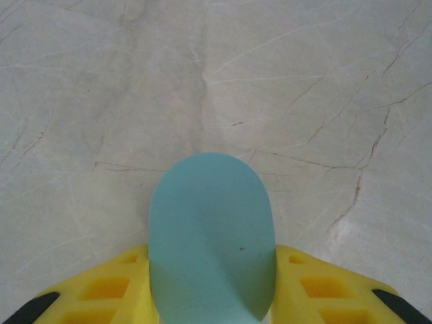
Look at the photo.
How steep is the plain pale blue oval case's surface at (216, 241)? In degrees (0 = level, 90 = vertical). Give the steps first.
Normal (right, down, forward): x=0.13, y=-0.20, z=-0.97
Up: x=0.15, y=-0.14, z=-0.98
Result: 4°.
